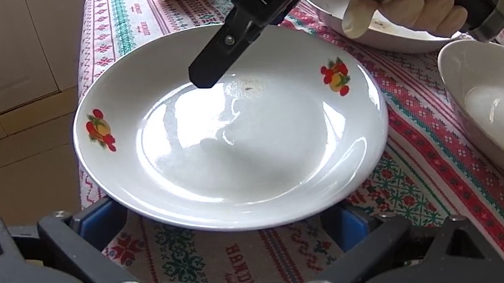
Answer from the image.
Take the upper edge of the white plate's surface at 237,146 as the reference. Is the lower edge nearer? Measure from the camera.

yes

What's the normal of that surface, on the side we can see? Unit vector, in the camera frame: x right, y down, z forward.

(0.02, -0.67, -0.74)

